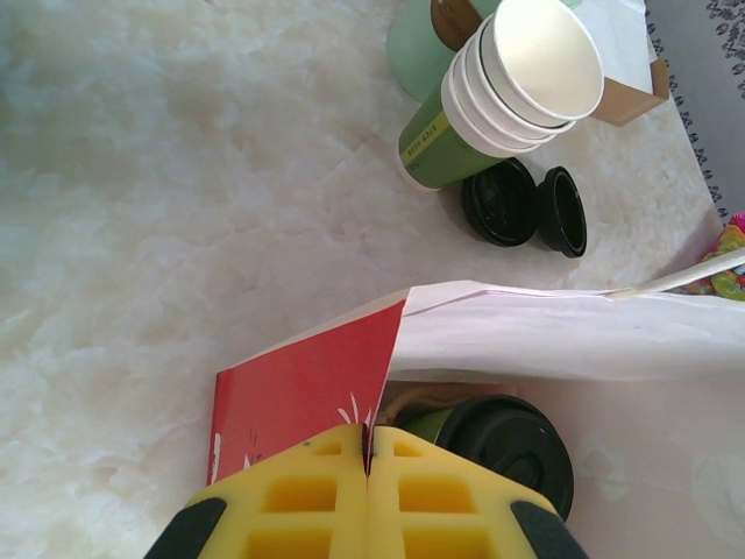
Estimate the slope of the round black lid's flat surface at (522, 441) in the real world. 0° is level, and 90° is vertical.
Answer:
8 degrees
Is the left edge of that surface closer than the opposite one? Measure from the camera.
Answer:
Yes
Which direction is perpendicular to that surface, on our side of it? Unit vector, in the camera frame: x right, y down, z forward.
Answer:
[0.41, -0.06, -0.91]
